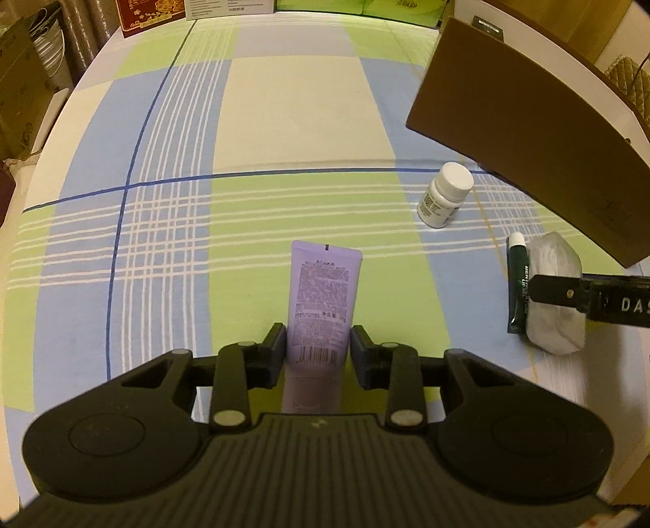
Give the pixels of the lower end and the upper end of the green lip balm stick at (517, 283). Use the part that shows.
(516, 334) and (515, 232)
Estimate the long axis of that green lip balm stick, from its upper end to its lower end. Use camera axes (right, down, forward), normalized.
x=-0.21, y=0.92, z=-0.35
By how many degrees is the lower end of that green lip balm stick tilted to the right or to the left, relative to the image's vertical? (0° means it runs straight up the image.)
to the right by 1 deg
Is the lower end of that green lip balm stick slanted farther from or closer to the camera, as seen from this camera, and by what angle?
closer to the camera by 21 deg
